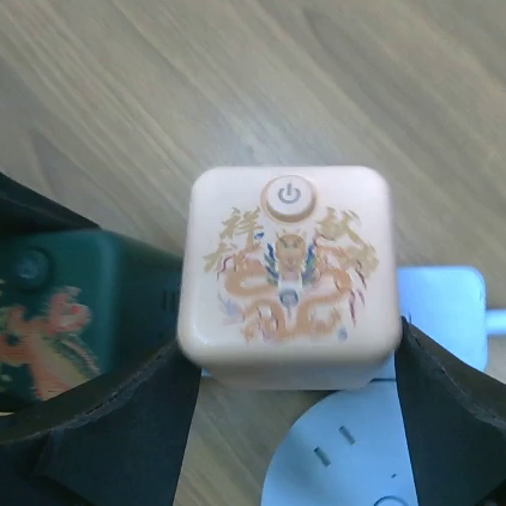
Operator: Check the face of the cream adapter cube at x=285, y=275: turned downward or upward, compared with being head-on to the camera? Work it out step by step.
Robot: Normal (right, down, forward): (-0.14, -0.36, -0.92)
Result: upward
